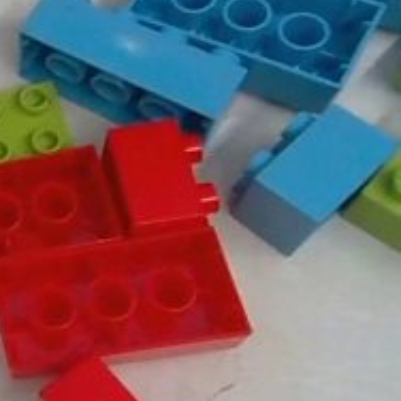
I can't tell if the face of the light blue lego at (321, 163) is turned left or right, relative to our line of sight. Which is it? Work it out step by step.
Normal (right, down, forward): (0.16, -0.34, -0.93)
Result: Right
